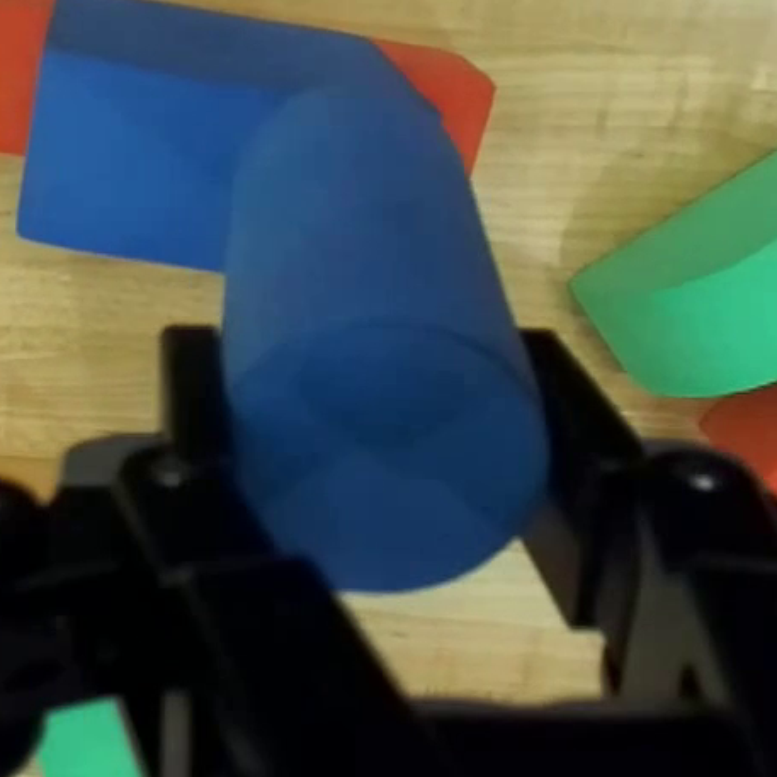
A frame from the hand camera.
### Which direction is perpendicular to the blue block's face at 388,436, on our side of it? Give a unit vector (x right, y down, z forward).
[0.09, 0.26, -0.96]

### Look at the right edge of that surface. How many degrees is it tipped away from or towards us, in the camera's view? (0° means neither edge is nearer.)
away by 5 deg

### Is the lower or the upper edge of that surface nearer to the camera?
upper

